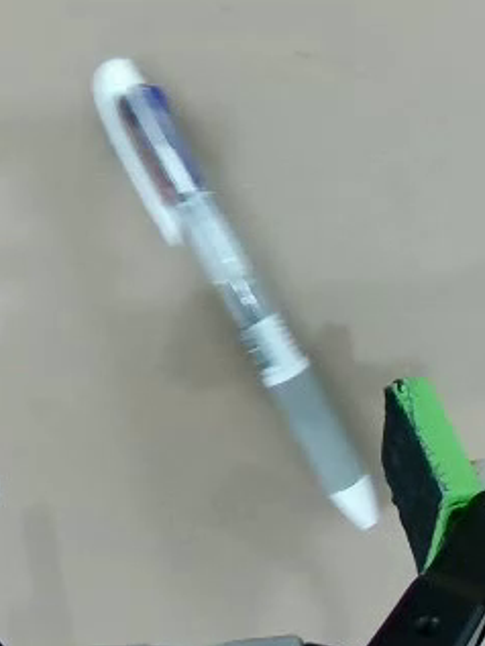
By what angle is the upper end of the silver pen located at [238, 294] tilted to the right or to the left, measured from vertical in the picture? To the left by 31°
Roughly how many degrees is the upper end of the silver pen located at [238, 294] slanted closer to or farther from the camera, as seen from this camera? Closer to the camera by 7°
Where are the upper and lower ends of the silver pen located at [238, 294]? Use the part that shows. [101, 64] and [373, 524]
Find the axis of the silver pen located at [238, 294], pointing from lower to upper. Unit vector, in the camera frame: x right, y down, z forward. [-0.50, -0.85, -0.14]
